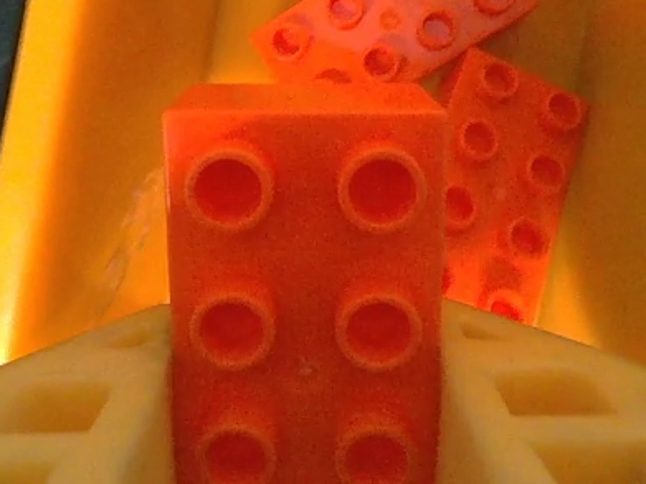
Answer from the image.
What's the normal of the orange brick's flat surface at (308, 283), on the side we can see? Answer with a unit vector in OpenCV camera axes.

(0.05, 0.36, -0.93)

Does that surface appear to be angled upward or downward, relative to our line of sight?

down

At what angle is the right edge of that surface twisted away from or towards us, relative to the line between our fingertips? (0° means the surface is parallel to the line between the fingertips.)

0 degrees

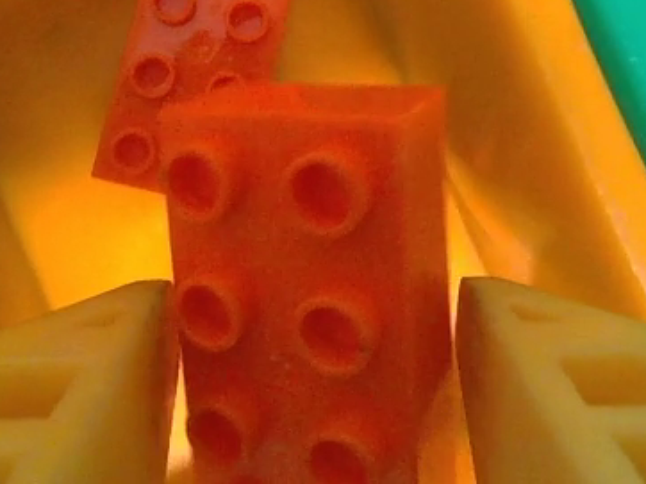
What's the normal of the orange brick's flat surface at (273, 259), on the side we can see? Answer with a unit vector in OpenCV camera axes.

(-0.27, 0.32, -0.91)

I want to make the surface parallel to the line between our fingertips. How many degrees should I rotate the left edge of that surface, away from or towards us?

turn it 17 degrees towards us

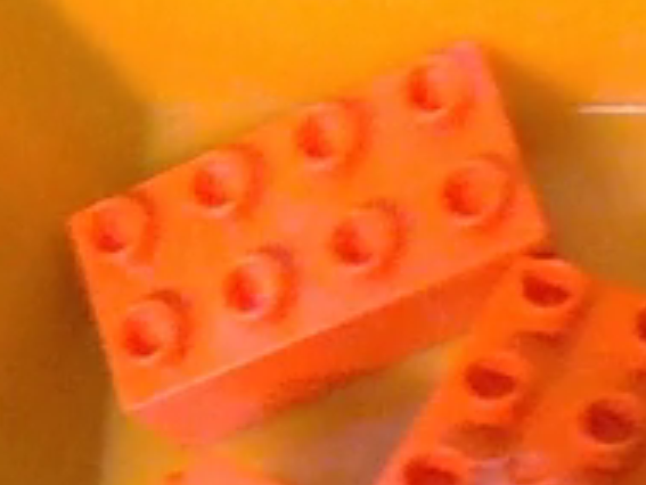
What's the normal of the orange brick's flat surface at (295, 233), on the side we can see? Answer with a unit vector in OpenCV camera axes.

(-0.33, -0.37, -0.86)

